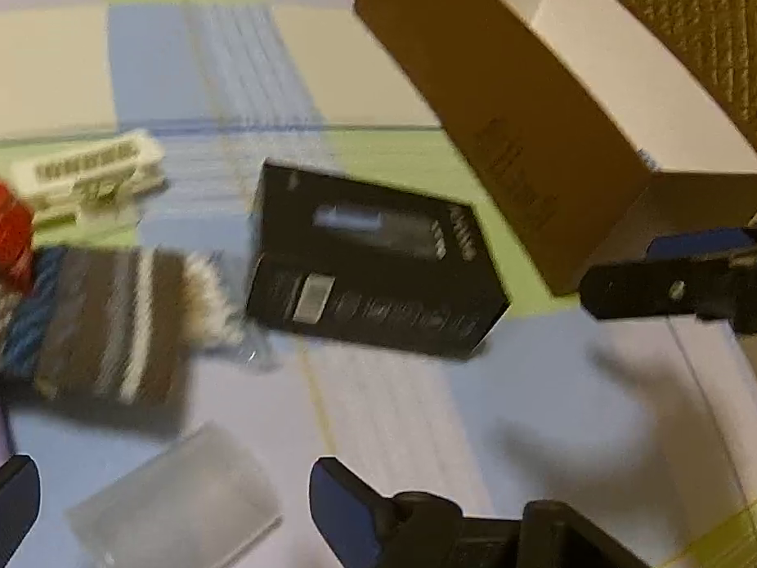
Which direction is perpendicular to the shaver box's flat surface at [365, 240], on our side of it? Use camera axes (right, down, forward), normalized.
(0.32, -0.65, -0.68)
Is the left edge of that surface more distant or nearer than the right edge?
nearer
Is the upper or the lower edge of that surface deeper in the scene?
upper
